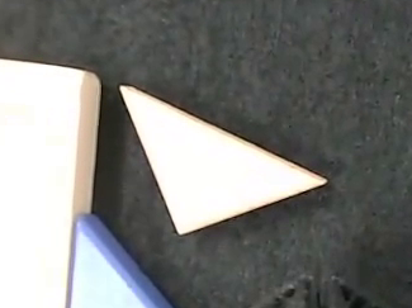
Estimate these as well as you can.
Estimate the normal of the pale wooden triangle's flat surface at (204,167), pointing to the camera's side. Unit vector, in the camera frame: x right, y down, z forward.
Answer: [-0.26, -0.02, -0.97]
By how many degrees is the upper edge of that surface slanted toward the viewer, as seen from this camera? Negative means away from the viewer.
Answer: 0
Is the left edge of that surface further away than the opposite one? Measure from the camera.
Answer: Yes
